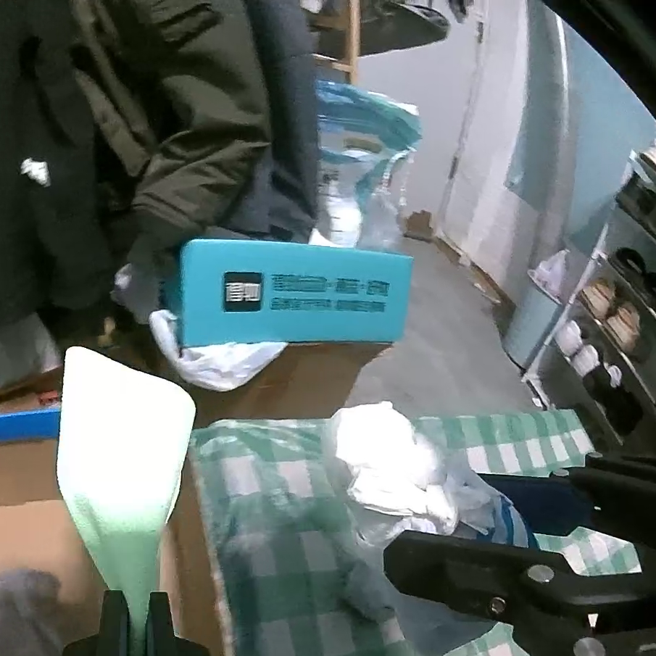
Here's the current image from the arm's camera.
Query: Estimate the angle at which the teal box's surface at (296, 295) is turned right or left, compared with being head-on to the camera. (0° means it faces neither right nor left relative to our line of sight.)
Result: 28° right.
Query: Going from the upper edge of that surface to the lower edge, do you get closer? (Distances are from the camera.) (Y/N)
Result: N
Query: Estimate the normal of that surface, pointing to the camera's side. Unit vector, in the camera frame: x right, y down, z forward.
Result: x=0.50, y=0.33, z=-0.80
